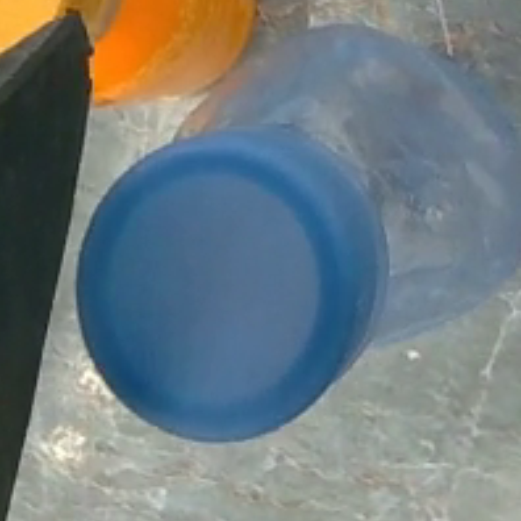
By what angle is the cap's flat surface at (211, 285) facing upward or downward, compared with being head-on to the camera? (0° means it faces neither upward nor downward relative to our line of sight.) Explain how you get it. Normal (right, down, forward): [-0.23, 0.15, -0.96]
Result: Down by 10°.
